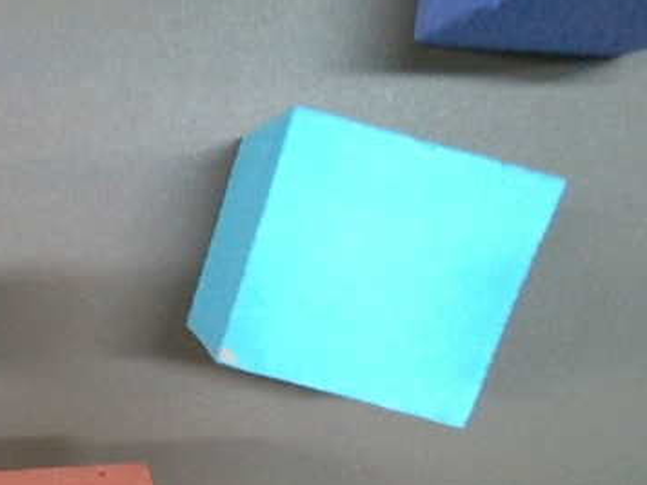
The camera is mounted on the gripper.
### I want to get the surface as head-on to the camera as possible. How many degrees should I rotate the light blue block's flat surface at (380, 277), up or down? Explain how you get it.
Normal (right, down, forward): [0.27, 0.05, -0.96]
Result: turn it up by 6 deg

